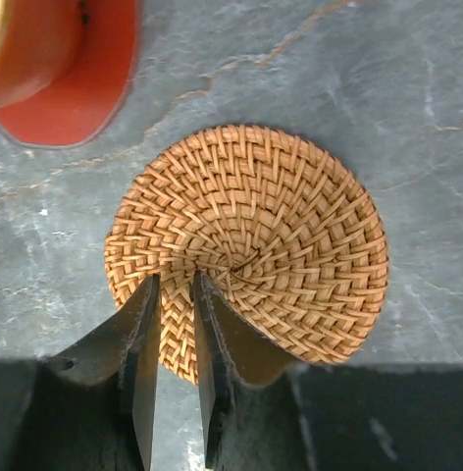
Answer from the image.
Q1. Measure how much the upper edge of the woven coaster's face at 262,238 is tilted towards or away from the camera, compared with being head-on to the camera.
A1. 8 degrees towards the camera

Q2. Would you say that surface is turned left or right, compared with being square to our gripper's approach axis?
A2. left

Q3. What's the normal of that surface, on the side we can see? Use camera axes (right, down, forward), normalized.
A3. [-0.19, 0.14, -0.97]

